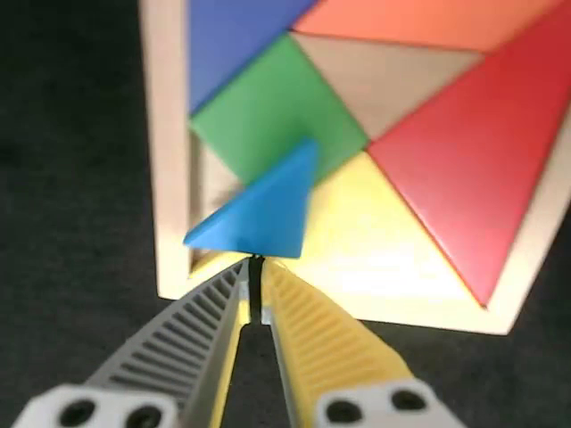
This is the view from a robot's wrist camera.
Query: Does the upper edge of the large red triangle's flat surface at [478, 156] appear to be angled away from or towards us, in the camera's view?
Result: Towards us
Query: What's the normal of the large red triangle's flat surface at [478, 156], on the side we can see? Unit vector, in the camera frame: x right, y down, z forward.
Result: [-0.02, 0.46, -0.89]
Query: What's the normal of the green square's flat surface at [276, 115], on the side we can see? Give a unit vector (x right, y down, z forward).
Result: [-0.03, 0.44, -0.90]
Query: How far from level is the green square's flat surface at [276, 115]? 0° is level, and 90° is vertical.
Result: 1°
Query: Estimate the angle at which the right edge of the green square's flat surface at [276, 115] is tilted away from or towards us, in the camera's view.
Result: 3° towards us
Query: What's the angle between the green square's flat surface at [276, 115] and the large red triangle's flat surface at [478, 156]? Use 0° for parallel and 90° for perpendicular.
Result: 1°
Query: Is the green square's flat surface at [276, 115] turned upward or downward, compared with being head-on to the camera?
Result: Downward
